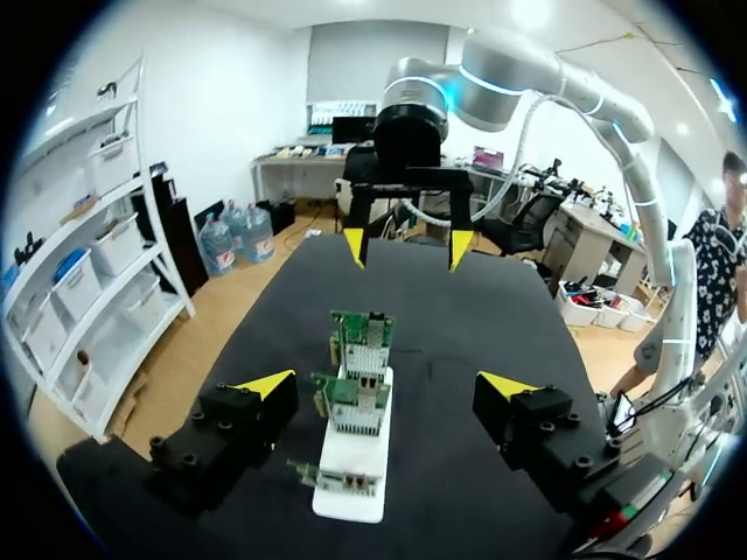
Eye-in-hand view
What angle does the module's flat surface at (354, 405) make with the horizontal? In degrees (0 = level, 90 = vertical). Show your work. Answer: Normal (right, down, forward): (-0.10, 0.55, -0.83)
Up: (0.05, -0.80, -0.59)
Result: 87 degrees
